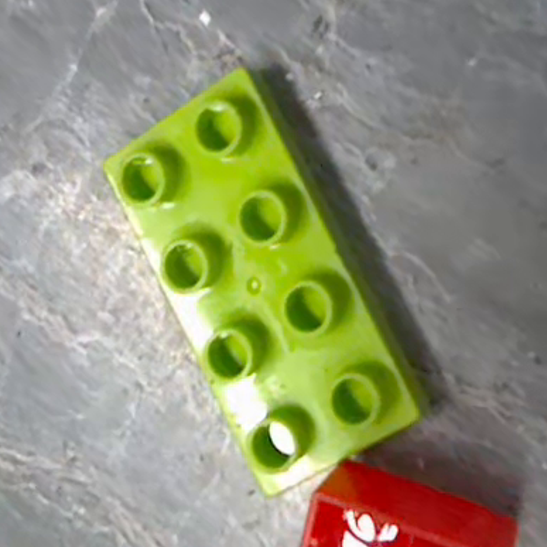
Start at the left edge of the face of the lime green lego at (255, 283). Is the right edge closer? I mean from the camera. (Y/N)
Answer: Y
